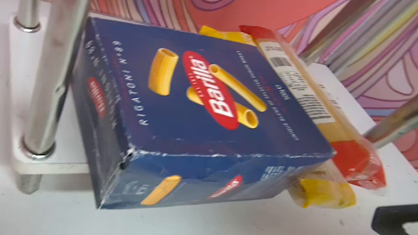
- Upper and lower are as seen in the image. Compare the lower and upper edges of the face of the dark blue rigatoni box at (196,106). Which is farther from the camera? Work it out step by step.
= Normal (right, down, forward): [0.51, -0.64, -0.57]
Result: Upper.
